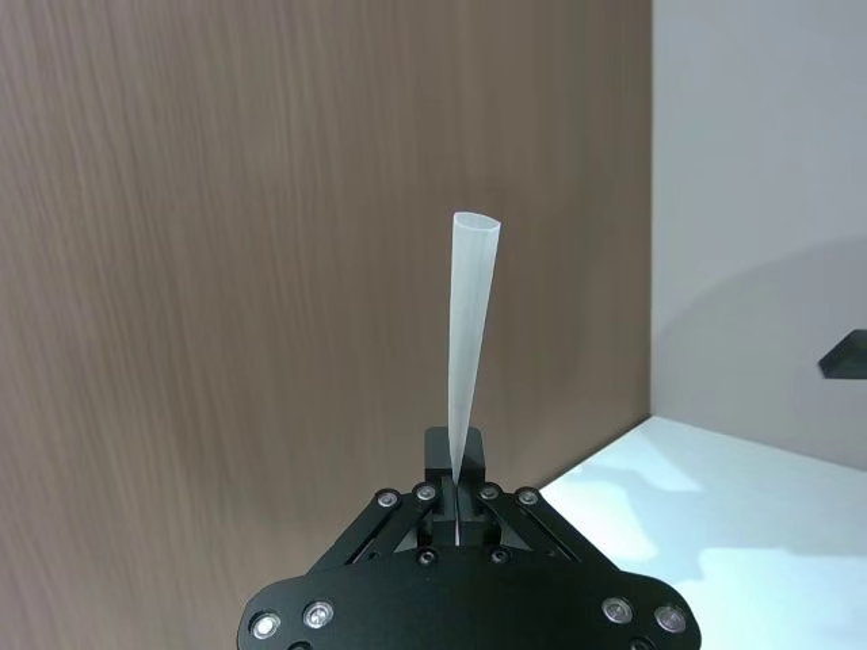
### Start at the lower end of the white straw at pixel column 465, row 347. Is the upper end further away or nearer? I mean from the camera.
Nearer

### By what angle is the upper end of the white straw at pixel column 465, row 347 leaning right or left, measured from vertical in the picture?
Right by 5°

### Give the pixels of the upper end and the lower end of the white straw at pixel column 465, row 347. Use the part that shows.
column 477, row 213 and column 452, row 482

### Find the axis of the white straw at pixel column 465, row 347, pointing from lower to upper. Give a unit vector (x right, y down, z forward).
(0.03, -0.79, -0.61)

